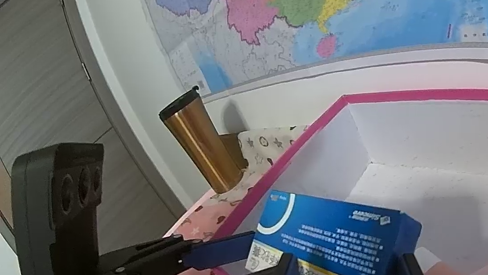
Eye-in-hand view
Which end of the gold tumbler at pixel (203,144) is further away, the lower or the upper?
Lower
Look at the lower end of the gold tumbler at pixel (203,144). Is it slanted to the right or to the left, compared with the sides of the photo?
Right
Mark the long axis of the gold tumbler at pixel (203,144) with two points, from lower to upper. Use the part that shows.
(233,187) and (175,99)
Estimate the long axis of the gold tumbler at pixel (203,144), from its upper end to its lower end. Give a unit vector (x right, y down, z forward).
[0.50, 0.80, 0.32]
